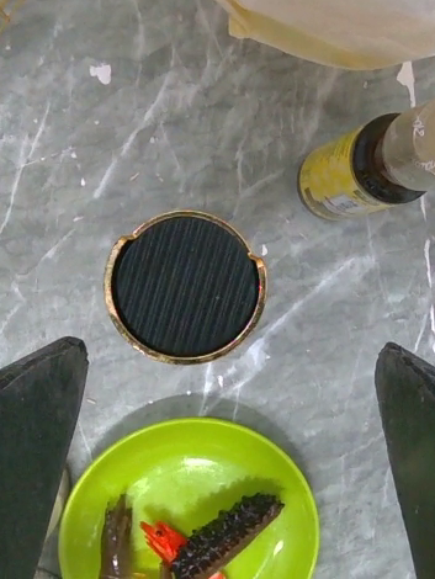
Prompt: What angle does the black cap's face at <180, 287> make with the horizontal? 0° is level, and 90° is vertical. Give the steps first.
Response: Normal (right, down, forward): [0.03, 0.06, -1.00]
Up: [0.05, 0.09, -0.99]
Result: 2 degrees.

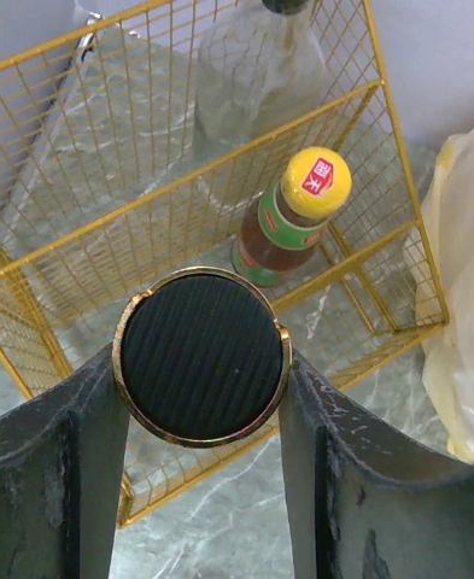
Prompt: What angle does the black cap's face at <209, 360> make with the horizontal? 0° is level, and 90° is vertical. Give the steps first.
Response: Normal (right, down, forward): [0.07, -0.16, -0.99]
Up: [0.13, -0.18, -0.97]
Result: 4 degrees.

